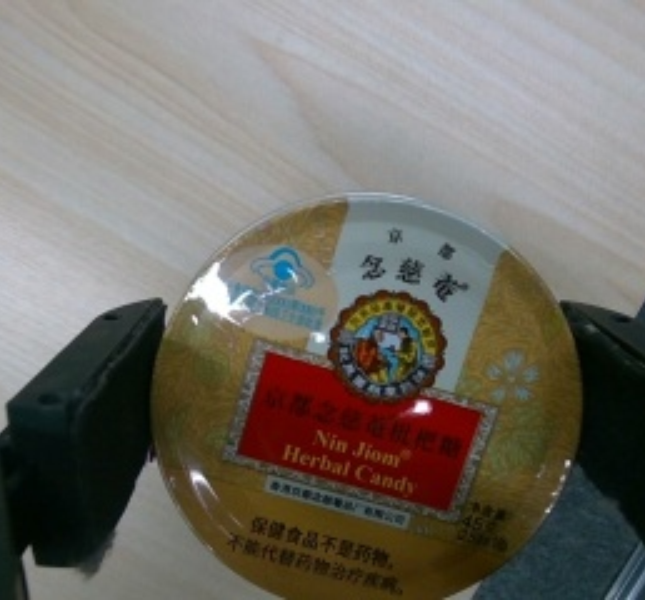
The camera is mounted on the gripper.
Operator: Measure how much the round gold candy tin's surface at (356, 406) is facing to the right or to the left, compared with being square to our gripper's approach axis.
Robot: right by 1 degree
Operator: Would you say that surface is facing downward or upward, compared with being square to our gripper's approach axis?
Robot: up
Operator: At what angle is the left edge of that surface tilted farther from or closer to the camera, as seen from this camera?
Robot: closer by 6 degrees
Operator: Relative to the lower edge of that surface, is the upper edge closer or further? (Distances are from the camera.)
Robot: closer
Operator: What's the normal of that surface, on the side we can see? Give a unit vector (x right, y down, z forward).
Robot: (0.04, 0.08, -1.00)
